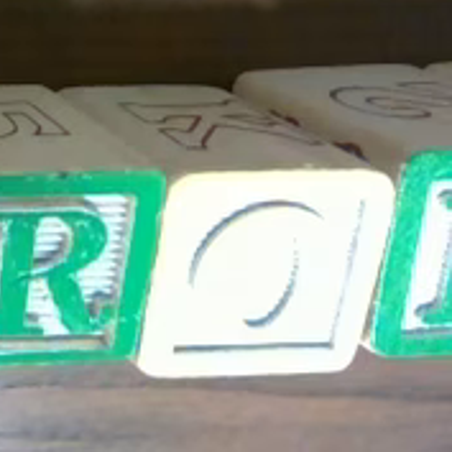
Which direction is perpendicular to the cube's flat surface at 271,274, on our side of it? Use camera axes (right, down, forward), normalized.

x=0.57, y=0.45, z=-0.69

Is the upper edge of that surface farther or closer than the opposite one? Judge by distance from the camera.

Closer.

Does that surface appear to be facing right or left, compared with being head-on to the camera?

Right.

